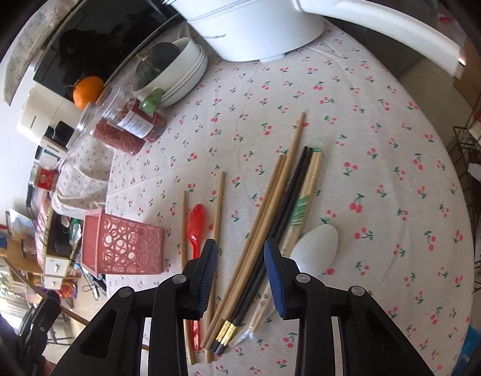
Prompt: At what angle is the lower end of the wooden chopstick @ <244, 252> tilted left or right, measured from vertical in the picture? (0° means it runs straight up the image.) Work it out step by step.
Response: Ends: lower <203, 347>; upper <281, 154>
Result: left by 22 deg

